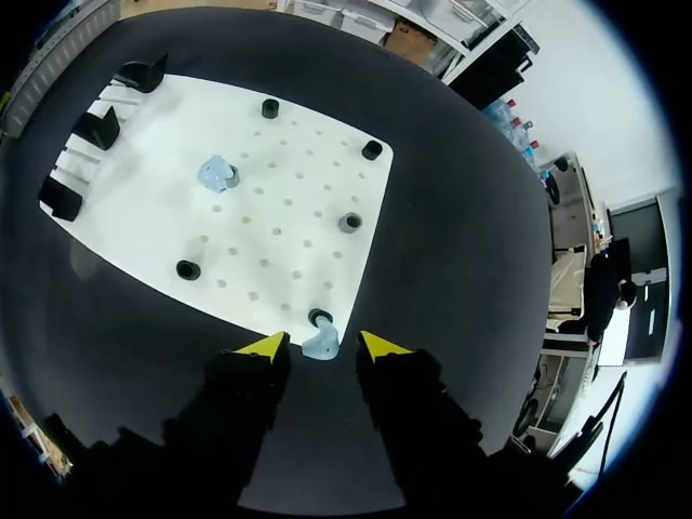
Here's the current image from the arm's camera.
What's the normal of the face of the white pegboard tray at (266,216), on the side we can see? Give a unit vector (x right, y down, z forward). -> x=0.35, y=-0.09, z=-0.93
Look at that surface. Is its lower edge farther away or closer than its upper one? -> closer
